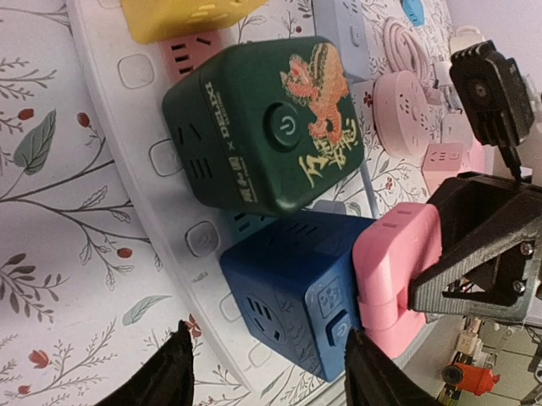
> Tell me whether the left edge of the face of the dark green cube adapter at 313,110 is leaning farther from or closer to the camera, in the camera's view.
closer
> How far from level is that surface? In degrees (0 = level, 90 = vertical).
3°
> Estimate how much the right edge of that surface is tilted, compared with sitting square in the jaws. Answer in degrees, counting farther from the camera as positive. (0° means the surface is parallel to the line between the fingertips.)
37
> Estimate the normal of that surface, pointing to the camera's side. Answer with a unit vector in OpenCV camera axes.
(0.60, 0.07, -0.80)
